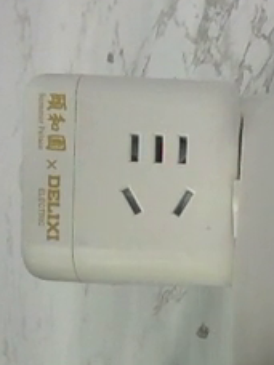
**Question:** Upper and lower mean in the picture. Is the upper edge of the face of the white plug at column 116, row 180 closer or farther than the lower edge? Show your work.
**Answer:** Normal (right, down, forward): (-0.31, -0.17, -0.94)
Result: farther

